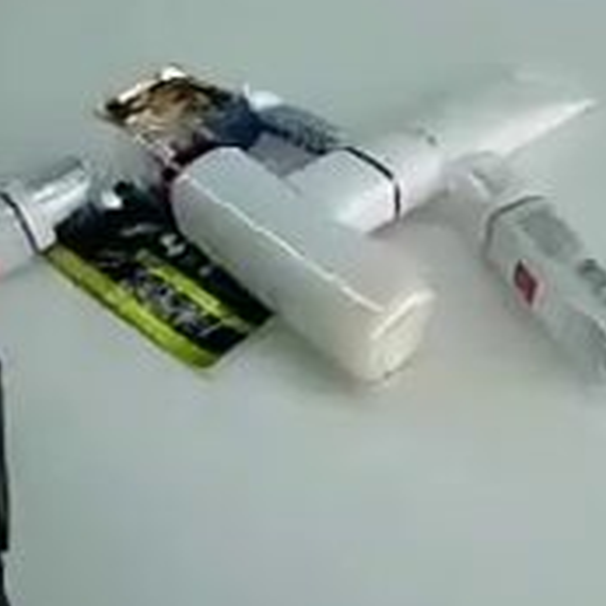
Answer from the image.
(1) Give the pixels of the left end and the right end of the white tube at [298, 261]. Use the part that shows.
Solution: [182, 172] and [418, 346]
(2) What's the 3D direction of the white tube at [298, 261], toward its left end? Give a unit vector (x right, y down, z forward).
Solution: [-0.69, -0.54, 0.48]
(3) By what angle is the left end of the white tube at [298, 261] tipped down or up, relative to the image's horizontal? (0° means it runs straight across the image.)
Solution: Up by 36°.
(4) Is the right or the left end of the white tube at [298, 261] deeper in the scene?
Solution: The left end.
